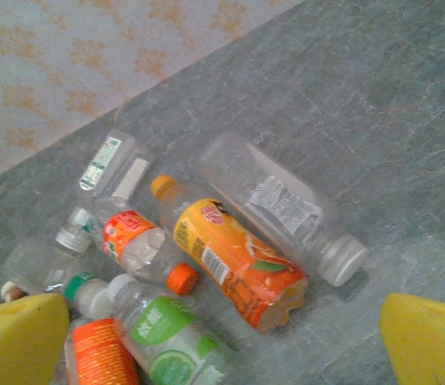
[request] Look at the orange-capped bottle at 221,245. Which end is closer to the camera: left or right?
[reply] The right end.
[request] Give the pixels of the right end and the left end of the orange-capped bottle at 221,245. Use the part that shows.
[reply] 292,315 and 154,179
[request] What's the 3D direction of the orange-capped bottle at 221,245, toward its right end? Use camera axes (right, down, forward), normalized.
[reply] (0.62, 0.50, -0.60)
